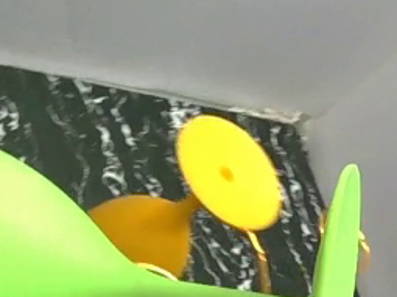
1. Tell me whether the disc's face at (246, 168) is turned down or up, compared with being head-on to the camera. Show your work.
Normal (right, down, forward): x=0.58, y=-0.48, z=-0.66
Result: Up
